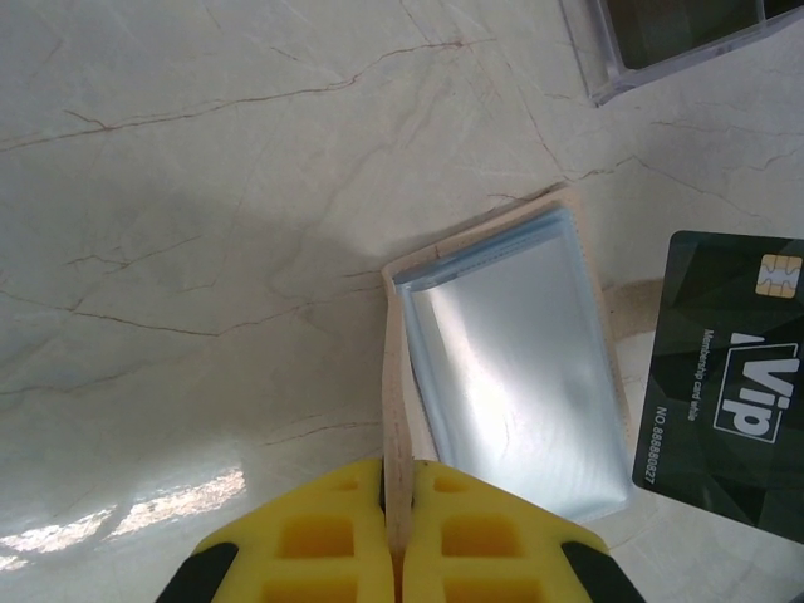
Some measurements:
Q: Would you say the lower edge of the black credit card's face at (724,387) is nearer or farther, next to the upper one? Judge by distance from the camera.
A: farther
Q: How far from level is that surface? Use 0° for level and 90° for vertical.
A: 67 degrees
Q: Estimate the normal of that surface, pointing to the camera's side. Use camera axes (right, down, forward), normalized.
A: [-0.62, 0.16, -0.77]
